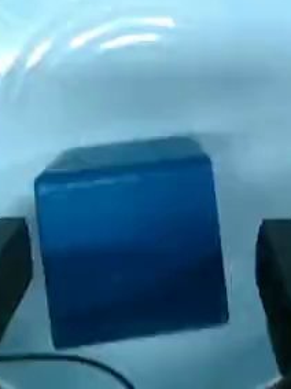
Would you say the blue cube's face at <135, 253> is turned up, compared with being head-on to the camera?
no
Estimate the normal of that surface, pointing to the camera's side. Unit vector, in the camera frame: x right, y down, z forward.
x=0.04, y=0.23, z=-0.97
